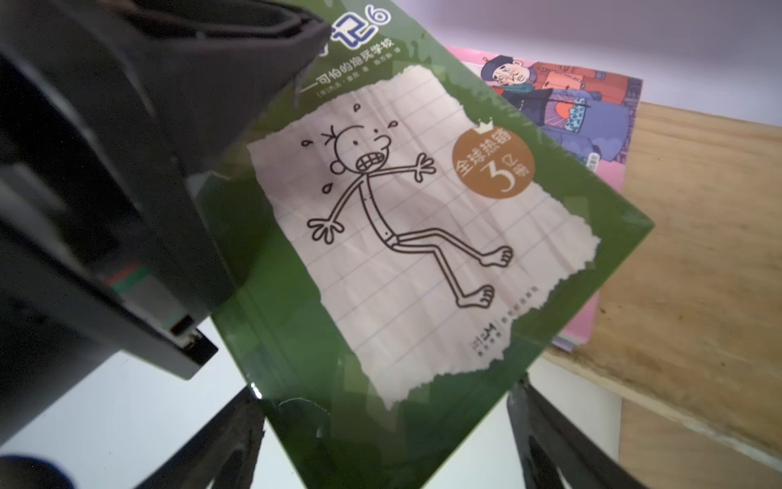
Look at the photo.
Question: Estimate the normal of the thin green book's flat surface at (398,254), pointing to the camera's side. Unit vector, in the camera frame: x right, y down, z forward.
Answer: x=0.05, y=-0.36, z=-0.93

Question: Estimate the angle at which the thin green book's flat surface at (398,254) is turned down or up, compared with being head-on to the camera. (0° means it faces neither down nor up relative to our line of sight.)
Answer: up by 19°

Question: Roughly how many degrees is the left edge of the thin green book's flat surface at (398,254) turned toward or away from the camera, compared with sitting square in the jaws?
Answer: toward the camera by 2°

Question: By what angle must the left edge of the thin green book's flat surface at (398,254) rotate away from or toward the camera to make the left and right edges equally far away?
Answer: turn it away from the camera by 5°

